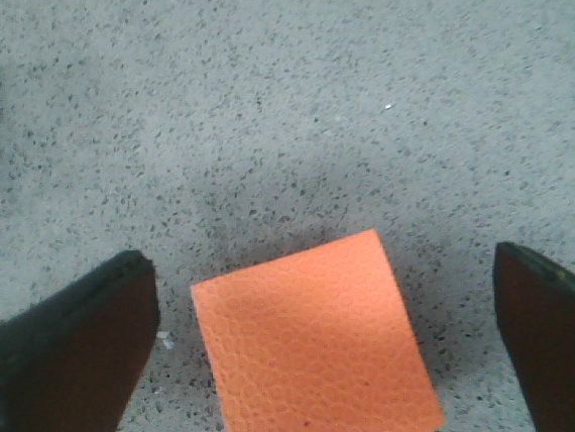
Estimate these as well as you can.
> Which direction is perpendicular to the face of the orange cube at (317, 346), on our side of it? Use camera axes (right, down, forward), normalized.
(0.02, -0.32, -0.95)
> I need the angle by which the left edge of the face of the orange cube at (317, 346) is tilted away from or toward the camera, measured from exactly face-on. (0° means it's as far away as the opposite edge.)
4° toward the camera
